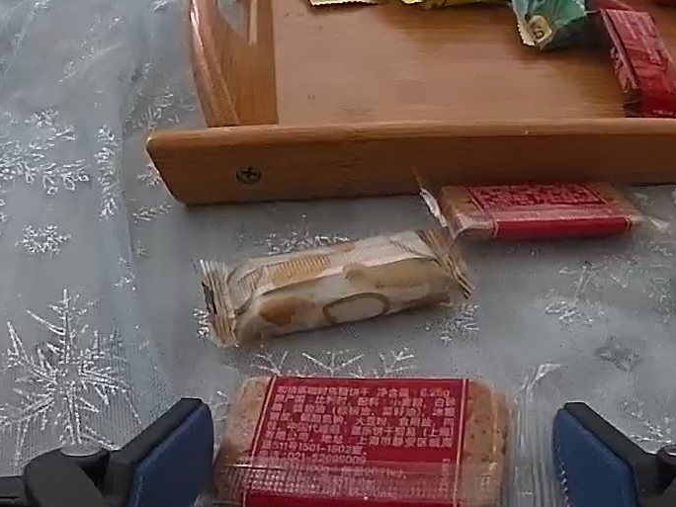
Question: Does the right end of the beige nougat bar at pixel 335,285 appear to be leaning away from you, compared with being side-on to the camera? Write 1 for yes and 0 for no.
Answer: 1

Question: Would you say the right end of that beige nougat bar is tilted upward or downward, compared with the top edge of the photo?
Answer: upward

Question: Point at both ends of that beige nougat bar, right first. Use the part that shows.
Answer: 463,258 and 206,312

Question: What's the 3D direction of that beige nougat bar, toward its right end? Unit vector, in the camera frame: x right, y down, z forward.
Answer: (0.96, -0.19, 0.20)

